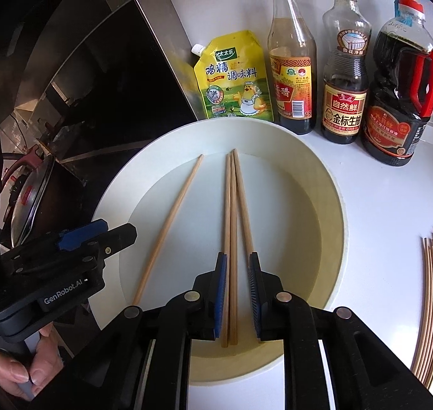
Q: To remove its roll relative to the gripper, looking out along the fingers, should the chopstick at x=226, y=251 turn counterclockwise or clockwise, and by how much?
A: 0 deg
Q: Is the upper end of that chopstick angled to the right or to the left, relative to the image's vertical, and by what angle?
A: 1 deg right
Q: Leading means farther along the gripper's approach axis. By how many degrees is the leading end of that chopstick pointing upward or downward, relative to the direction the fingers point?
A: 48 deg up
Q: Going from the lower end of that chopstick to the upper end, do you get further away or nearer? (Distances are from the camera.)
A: further away
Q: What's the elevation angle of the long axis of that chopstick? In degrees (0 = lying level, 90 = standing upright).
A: 0 deg
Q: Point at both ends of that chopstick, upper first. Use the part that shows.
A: x=229, y=153 and x=226, y=347
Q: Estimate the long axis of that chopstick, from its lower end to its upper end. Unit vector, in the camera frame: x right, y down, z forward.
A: (0.05, -0.87, 0.50)
